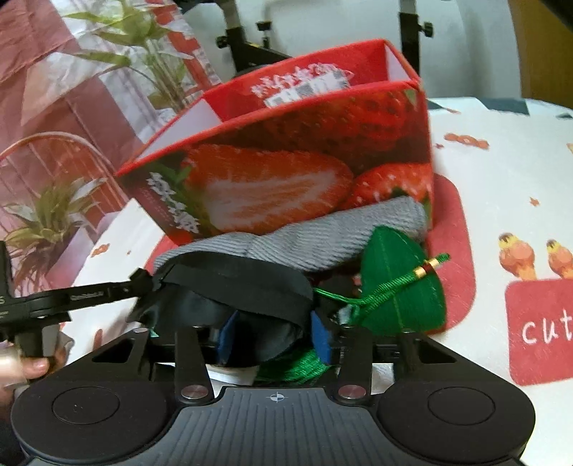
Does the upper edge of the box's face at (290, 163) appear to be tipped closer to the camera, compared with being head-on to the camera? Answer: Yes.
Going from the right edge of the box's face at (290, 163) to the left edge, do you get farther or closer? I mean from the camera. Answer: Farther.
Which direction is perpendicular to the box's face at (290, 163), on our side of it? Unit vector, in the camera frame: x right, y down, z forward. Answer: x=-0.25, y=0.74, z=-0.62
